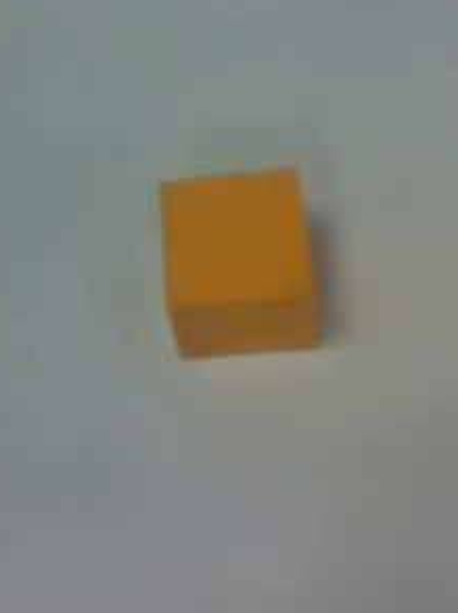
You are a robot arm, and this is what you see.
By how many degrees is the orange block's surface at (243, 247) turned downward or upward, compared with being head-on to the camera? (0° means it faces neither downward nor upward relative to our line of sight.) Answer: Upward by 27°
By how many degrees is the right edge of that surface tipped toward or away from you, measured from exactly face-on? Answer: Toward me by 5°
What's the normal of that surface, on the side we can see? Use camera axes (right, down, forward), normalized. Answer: x=-0.09, y=-0.40, z=-0.91
